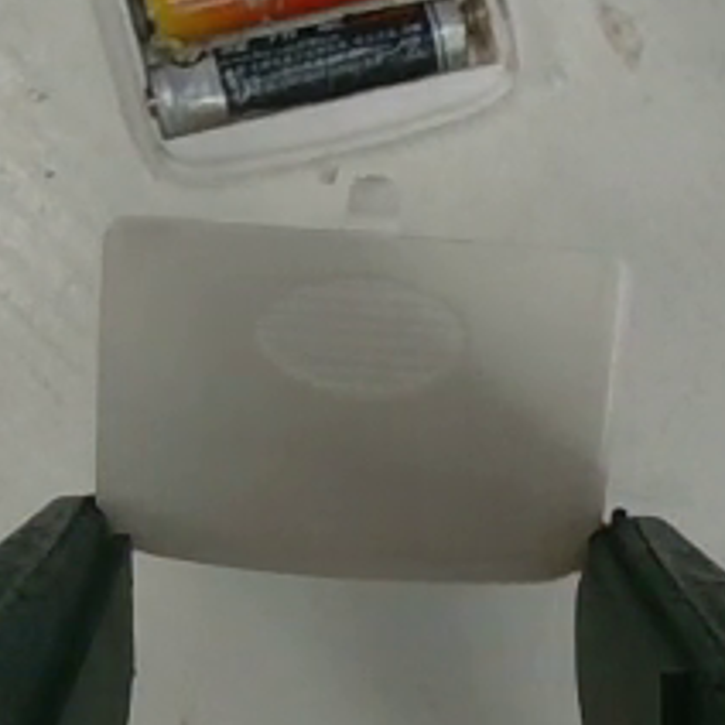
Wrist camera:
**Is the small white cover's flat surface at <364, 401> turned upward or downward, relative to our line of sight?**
downward

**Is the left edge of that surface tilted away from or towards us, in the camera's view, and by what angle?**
1 deg towards us

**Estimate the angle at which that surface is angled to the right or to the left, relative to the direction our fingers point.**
2 deg to the right

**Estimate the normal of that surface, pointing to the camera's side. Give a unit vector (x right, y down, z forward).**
(0.02, 0.36, -0.93)

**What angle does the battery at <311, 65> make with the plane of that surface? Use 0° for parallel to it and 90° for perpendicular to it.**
7 deg

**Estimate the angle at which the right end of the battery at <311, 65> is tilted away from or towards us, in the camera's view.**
4 deg away from us

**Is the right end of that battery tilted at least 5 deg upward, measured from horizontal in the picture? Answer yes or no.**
yes

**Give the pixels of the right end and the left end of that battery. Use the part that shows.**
<472, 25> and <149, 105>

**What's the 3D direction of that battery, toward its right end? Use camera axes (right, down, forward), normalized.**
(0.97, -0.25, 0.05)

